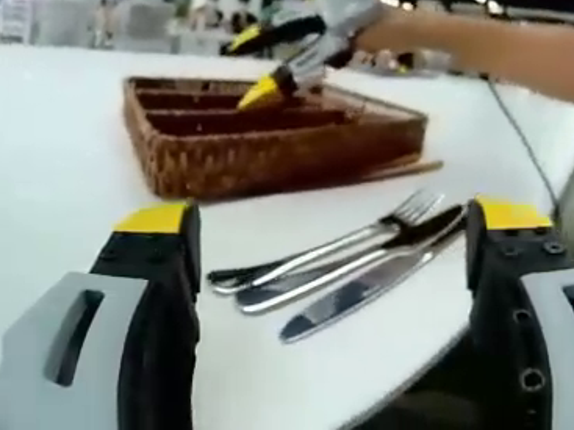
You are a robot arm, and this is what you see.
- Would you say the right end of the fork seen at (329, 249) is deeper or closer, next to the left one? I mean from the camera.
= Deeper.
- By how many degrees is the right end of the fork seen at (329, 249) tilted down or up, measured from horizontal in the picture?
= 22 degrees up.
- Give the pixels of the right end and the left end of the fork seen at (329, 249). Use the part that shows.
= (441, 195) and (211, 288)
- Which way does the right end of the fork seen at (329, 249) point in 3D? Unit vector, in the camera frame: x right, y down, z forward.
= [0.82, -0.23, 0.52]
